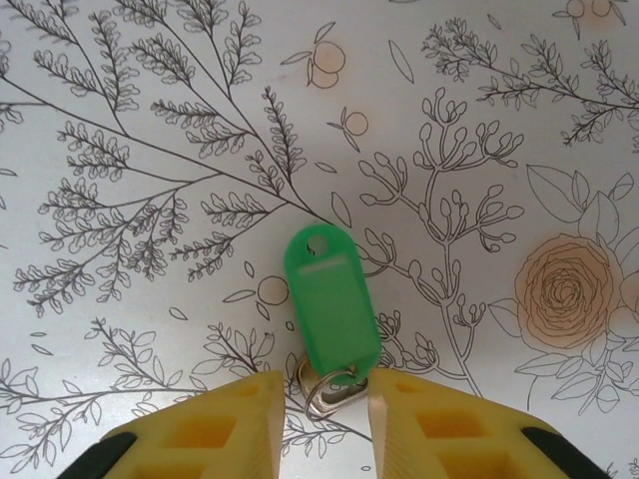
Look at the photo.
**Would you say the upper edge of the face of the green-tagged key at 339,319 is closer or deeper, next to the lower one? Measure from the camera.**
closer

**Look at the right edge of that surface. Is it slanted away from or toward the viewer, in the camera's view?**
away from the viewer

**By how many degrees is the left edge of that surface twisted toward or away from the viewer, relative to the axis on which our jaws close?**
7 degrees toward the viewer

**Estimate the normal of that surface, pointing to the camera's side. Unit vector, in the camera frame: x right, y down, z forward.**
x=0.11, y=0.07, z=-0.99

